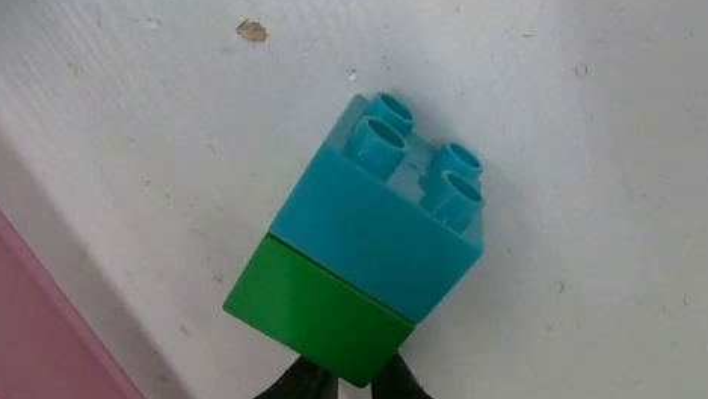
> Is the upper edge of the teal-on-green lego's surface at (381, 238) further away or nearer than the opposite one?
Nearer.
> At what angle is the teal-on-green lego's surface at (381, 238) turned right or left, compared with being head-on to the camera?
Left by 4°.
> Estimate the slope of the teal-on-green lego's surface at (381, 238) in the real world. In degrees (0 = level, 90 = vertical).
7°.
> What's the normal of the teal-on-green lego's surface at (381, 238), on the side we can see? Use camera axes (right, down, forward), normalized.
x=-0.11, y=0.30, z=-0.95
